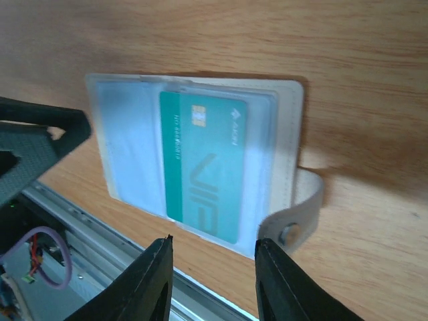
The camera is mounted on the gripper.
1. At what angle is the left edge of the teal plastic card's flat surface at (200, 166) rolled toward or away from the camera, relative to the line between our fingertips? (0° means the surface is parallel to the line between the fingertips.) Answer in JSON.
{"direction": "away", "degrees": 33}
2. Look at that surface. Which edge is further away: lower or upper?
Lower.
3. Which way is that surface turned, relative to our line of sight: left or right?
Left.
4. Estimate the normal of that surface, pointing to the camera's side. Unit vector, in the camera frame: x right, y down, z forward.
x=-0.54, y=0.33, z=-0.77
